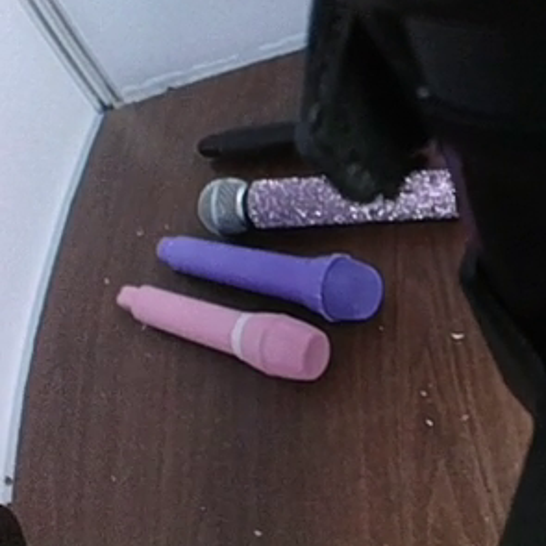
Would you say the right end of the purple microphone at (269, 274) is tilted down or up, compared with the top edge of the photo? Down.
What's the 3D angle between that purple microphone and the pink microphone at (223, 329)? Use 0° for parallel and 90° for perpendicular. 0 deg.
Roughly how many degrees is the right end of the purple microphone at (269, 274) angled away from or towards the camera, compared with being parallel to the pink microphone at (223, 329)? 0 deg.
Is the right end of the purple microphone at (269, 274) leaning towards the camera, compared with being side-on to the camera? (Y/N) Y
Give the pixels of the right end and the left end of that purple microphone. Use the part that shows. (382, 298) and (157, 247)
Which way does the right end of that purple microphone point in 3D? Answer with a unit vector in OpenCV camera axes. x=0.73, y=0.15, z=-0.66
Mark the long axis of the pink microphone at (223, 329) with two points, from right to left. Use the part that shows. (328, 360) and (118, 293)
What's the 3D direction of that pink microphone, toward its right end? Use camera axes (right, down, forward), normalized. x=0.73, y=0.15, z=-0.66
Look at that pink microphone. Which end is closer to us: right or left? The right end.
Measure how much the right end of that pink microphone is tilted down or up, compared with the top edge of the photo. 18 deg down.
